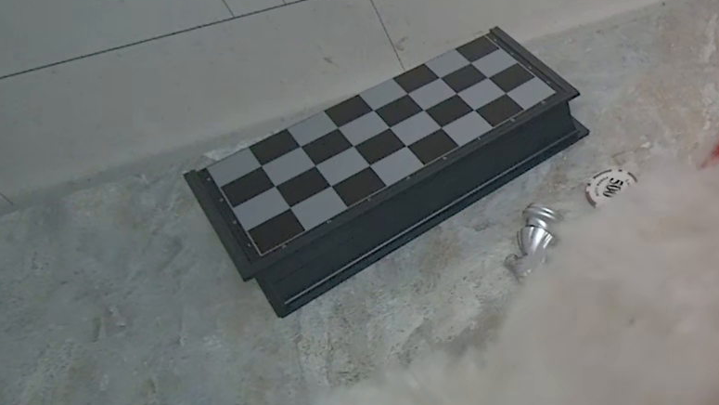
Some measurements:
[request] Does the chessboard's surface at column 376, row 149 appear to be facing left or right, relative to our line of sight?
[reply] Left
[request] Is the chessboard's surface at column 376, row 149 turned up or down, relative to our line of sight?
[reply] Up
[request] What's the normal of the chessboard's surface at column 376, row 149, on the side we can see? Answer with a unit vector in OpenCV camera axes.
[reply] [-0.40, -0.69, -0.60]
